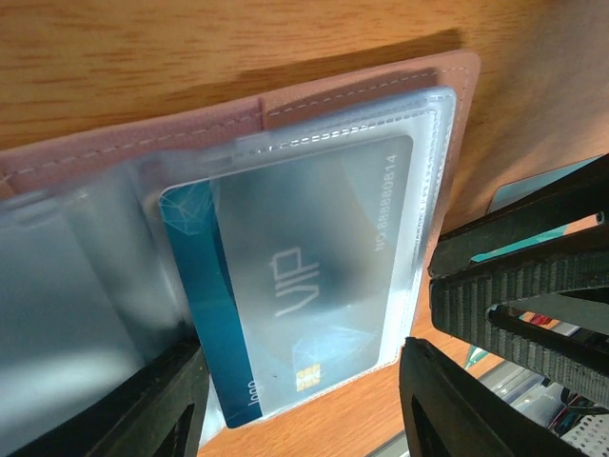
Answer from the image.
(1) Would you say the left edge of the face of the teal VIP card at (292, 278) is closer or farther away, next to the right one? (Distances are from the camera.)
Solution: closer
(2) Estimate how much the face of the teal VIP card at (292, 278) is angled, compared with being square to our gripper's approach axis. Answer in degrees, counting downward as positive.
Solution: 8
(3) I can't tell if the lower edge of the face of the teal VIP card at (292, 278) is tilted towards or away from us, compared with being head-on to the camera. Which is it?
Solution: away
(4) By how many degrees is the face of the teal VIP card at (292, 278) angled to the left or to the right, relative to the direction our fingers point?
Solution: 27 deg right
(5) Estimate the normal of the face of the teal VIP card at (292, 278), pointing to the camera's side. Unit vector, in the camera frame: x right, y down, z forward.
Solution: x=0.44, y=0.51, z=-0.74
